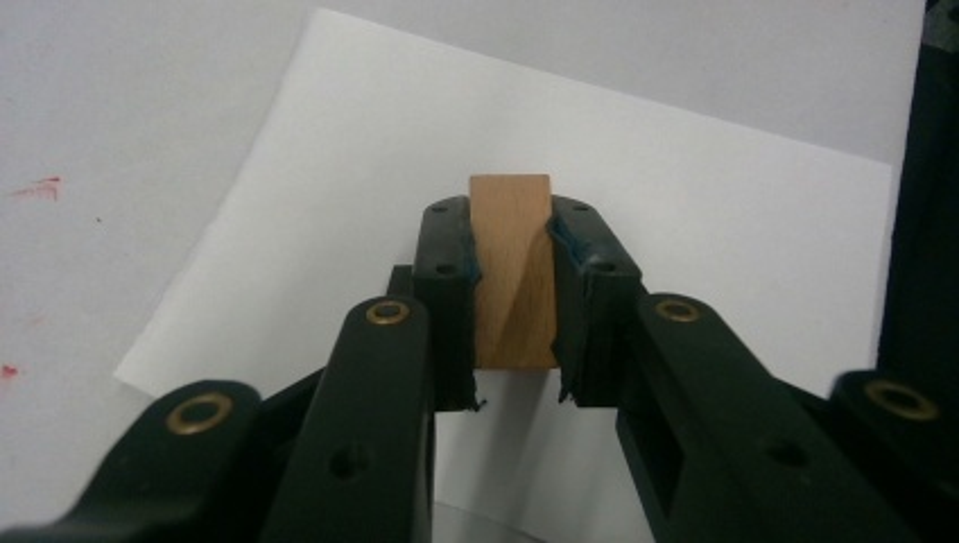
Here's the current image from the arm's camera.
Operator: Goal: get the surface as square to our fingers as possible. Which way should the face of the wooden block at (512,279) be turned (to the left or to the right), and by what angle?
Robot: 0 deg
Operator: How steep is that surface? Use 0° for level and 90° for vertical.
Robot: 10 deg
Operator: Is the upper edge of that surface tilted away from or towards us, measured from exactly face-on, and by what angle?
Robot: away from us by 2 deg
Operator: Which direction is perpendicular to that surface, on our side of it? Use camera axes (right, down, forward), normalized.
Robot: [0.00, -0.05, -1.00]
